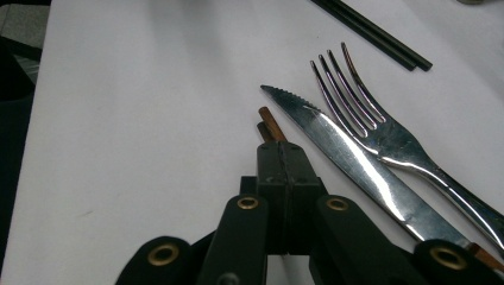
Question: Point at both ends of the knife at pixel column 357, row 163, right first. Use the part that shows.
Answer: column 488, row 279 and column 265, row 82

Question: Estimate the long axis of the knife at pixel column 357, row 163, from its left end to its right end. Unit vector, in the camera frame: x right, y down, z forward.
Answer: x=0.62, y=0.66, z=-0.42

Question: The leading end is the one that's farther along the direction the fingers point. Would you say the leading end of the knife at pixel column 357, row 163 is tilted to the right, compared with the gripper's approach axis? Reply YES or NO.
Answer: NO

